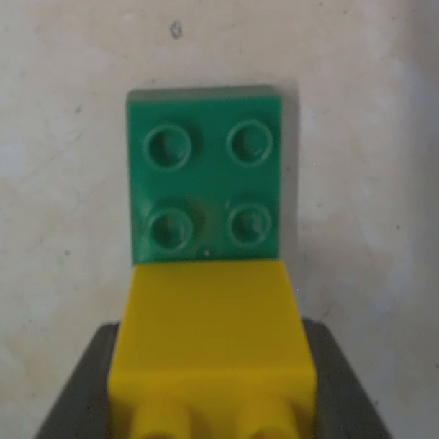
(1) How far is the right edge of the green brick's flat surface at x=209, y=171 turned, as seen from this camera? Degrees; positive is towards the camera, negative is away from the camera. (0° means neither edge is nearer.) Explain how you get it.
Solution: Normal (right, down, forward): x=0.07, y=0.42, z=-0.91
Result: -3
